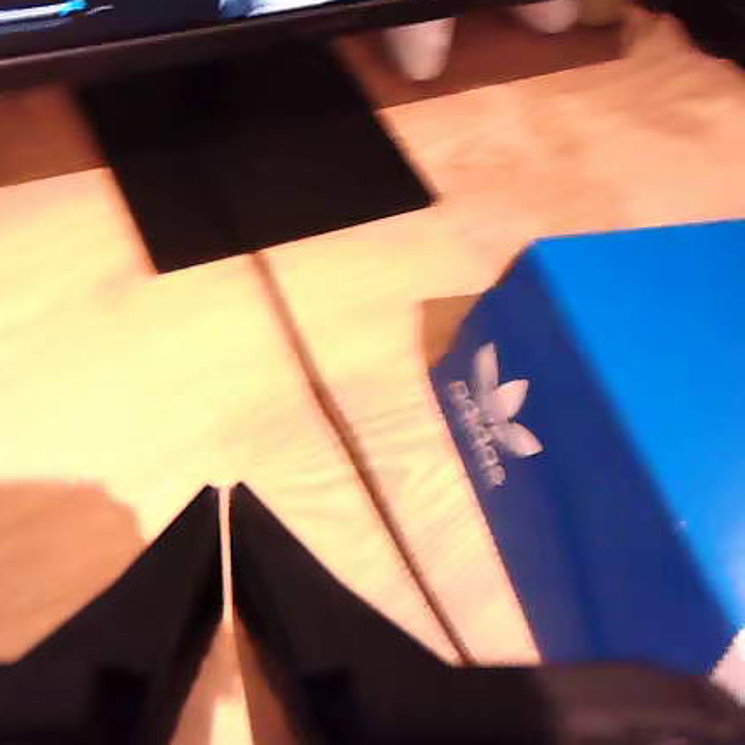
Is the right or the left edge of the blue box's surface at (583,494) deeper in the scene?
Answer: The left edge
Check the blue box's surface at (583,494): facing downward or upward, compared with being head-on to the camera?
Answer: Downward
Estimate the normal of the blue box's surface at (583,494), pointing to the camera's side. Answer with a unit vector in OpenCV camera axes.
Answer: [-0.91, 0.11, -0.40]
